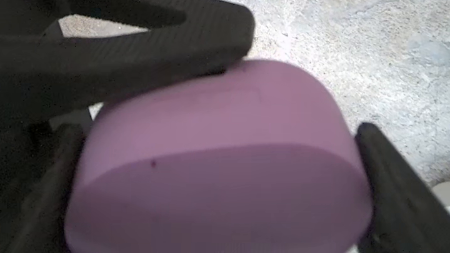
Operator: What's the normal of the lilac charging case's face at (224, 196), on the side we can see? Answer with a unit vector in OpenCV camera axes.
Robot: (0.04, 0.68, -0.73)
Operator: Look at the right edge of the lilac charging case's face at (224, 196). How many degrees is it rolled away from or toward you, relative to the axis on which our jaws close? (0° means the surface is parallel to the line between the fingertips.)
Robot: 0 deg
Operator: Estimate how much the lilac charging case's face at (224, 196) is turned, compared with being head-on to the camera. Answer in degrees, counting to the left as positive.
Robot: -3
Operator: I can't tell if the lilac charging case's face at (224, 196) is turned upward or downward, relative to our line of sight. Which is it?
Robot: Down
